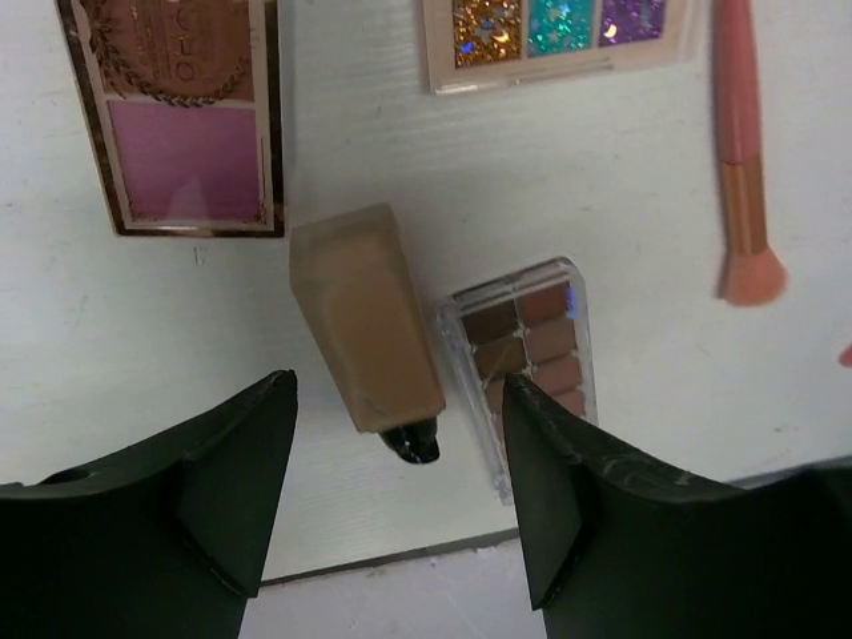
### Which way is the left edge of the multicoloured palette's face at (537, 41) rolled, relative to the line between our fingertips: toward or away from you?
toward

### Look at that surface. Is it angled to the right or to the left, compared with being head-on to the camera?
right

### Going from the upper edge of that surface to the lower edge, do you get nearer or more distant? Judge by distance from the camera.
more distant

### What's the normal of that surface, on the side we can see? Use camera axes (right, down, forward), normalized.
(0.19, 0.62, -0.76)

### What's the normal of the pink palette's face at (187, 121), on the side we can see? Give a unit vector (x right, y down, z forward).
(0.17, 0.62, -0.76)

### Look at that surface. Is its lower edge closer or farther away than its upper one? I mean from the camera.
farther away

